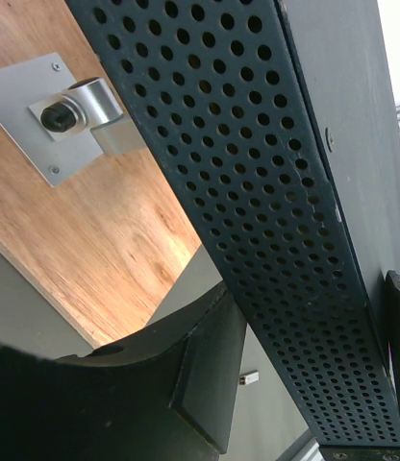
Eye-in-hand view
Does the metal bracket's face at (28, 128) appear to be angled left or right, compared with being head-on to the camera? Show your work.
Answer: Normal (right, down, forward): [0.78, -0.18, -0.59]
Result: Right
